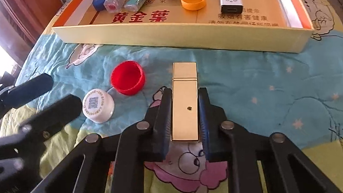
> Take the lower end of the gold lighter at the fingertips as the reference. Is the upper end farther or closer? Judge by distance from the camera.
farther
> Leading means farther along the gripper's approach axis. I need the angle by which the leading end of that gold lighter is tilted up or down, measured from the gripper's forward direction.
up by 40°
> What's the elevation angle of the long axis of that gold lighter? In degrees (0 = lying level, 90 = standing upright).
2°
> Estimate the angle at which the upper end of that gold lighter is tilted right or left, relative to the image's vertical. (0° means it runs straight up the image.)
right by 1°
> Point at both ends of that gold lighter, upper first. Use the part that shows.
(185, 61) and (184, 141)
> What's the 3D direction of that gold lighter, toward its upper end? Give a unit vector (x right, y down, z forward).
(0.06, -0.95, 0.32)
